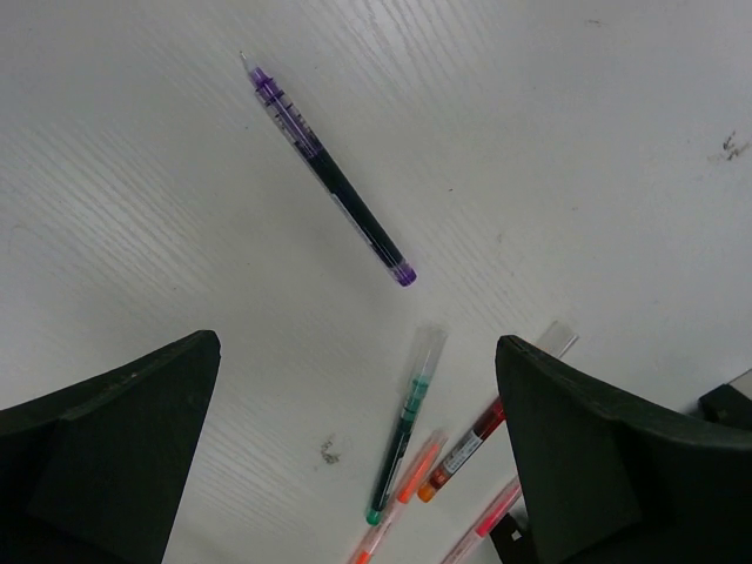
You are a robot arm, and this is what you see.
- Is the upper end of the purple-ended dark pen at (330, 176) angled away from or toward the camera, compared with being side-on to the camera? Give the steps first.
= Ends: upper (240, 53); lower (410, 284)
Axis, lower to upper (right, down, forward): (-0.56, -0.73, -0.40)
Result: Toward.
